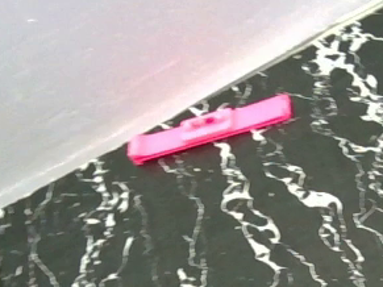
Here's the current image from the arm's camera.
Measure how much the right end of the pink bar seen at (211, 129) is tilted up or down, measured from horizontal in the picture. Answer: up by 16°
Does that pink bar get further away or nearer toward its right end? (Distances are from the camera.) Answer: nearer
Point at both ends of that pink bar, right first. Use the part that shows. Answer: (292, 105) and (127, 154)
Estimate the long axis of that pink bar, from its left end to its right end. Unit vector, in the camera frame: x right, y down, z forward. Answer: (0.90, -0.29, -0.33)
